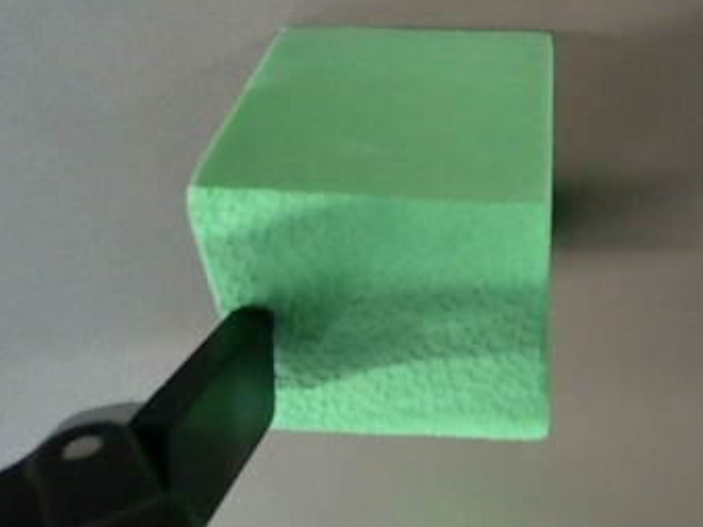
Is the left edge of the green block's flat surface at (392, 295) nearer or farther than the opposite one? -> farther
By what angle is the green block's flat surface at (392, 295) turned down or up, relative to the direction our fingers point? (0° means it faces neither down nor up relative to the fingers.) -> 23° down
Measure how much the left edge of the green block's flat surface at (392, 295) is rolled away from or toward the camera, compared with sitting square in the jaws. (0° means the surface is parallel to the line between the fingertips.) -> 2° away from the camera
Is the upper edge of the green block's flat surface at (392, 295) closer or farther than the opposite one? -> closer
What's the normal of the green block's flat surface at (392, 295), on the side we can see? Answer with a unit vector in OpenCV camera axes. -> [-0.24, 0.66, -0.71]
